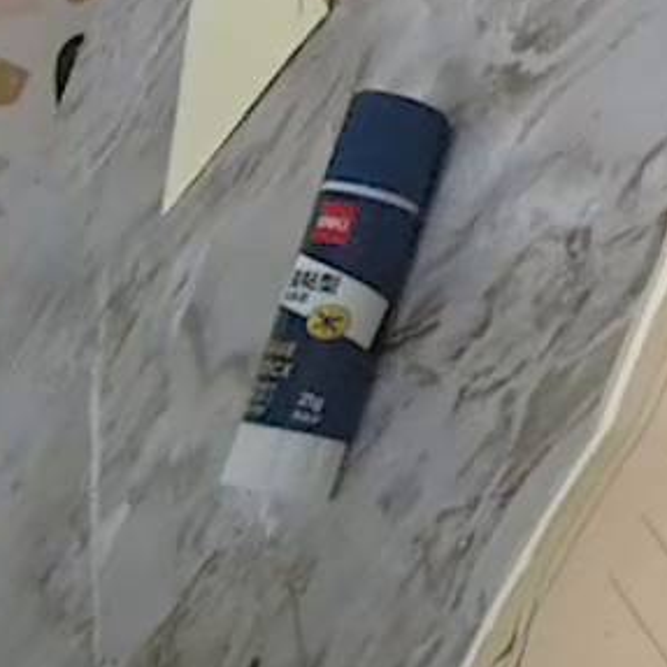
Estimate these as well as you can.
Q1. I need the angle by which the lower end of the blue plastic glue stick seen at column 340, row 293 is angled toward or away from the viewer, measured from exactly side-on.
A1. 6° toward the viewer

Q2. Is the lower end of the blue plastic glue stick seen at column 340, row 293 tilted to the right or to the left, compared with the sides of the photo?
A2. to the left

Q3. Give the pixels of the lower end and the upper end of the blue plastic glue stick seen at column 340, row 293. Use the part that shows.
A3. column 273, row 503 and column 404, row 96

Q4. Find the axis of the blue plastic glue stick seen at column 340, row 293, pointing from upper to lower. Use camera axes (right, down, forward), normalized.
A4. x=-0.26, y=0.96, z=-0.08

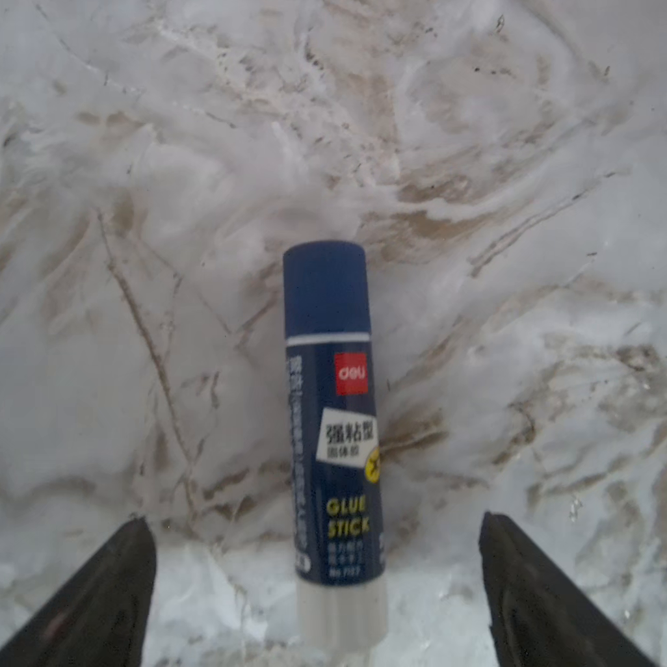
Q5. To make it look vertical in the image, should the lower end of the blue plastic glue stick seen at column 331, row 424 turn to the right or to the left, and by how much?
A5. turn it 3° to the left

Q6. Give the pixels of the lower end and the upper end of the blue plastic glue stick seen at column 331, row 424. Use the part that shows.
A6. column 343, row 652 and column 322, row 241

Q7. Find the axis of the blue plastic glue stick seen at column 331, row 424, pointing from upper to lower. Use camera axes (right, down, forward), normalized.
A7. x=0.06, y=0.99, z=-0.08

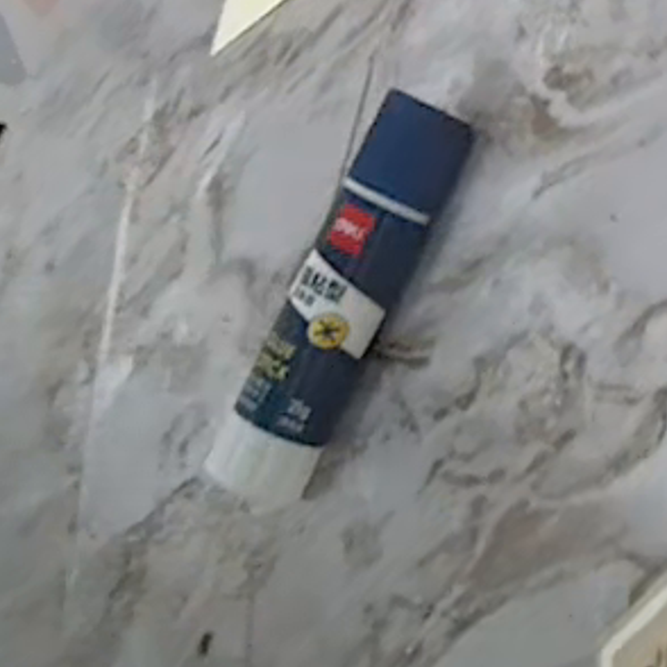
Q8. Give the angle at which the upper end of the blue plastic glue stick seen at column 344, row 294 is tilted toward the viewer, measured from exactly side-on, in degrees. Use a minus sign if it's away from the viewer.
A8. 6

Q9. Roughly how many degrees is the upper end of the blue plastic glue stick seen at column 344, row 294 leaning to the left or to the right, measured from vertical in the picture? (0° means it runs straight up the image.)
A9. 26° to the right

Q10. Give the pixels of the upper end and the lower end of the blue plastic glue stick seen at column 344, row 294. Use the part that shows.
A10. column 435, row 108 and column 244, row 498

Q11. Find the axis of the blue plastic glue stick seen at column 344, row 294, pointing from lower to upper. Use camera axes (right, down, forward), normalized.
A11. x=0.43, y=-0.89, z=-0.12

